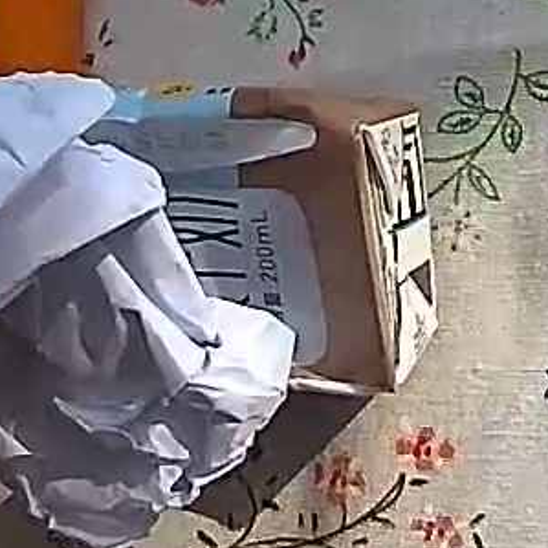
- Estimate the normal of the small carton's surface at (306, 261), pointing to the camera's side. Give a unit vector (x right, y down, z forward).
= x=-0.48, y=0.27, z=-0.83
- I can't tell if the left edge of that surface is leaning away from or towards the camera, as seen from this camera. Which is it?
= Away
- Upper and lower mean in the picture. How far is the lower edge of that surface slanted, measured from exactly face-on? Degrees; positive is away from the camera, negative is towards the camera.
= 17
